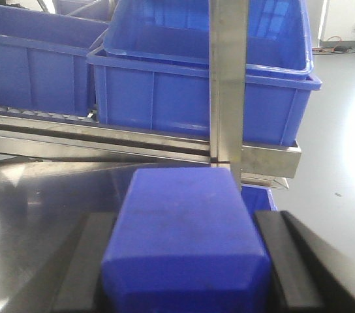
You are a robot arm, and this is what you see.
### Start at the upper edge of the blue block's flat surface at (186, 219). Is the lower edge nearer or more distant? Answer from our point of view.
nearer

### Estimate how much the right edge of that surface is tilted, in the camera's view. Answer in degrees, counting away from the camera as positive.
-4

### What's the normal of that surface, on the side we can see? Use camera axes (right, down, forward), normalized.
[-0.05, -0.92, -0.39]

